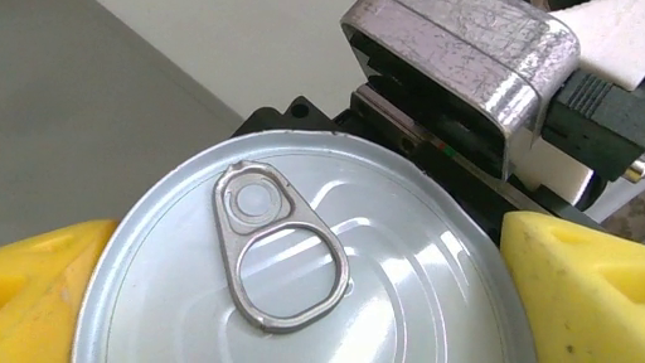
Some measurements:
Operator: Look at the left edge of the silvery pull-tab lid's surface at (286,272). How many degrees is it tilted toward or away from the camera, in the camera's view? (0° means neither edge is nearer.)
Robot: 7° toward the camera.
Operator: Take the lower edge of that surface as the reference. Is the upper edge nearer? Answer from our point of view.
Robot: No.
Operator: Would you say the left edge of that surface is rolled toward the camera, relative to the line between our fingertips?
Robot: Yes.
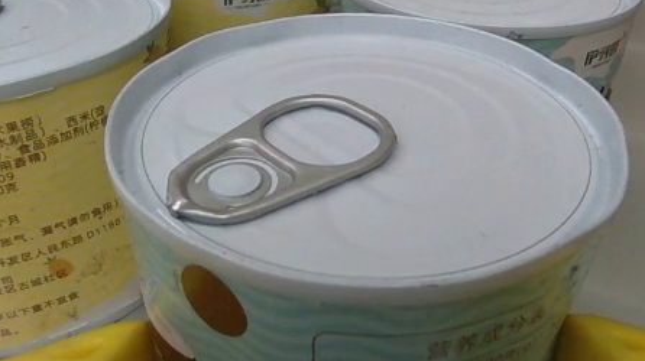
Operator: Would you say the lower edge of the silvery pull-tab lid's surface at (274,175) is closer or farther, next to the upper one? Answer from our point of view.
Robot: Closer.
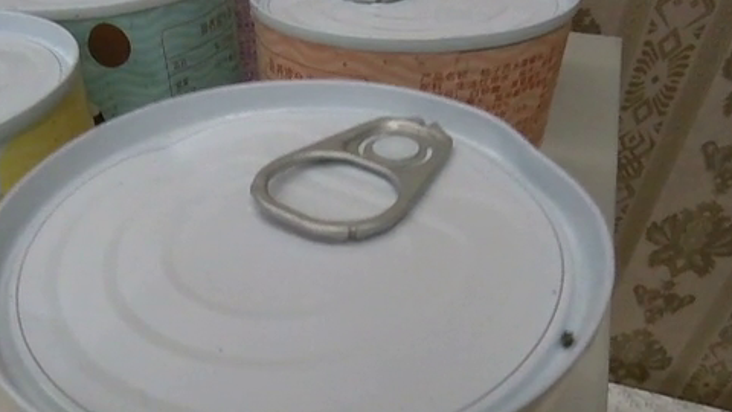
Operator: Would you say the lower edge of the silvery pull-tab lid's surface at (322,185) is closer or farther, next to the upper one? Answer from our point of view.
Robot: Closer.
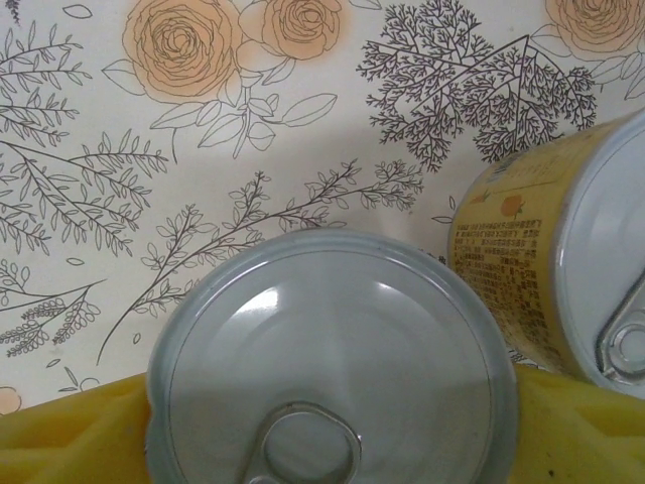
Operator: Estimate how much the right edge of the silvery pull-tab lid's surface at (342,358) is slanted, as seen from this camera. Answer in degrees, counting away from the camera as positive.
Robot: 3
